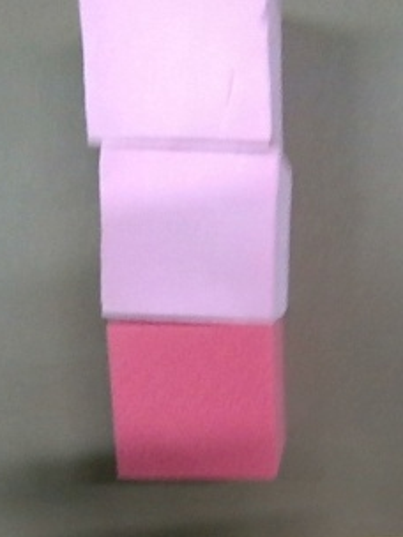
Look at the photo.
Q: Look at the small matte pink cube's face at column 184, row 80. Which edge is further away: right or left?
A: The left edge
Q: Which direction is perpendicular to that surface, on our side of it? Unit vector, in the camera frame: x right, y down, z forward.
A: [-0.20, 0.03, -0.98]
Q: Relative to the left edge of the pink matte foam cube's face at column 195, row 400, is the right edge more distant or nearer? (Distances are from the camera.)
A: Nearer
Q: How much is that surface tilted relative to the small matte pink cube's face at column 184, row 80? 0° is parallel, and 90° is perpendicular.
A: 1°
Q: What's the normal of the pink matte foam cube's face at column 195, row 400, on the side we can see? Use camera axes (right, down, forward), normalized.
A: [-0.20, 0.02, -0.98]
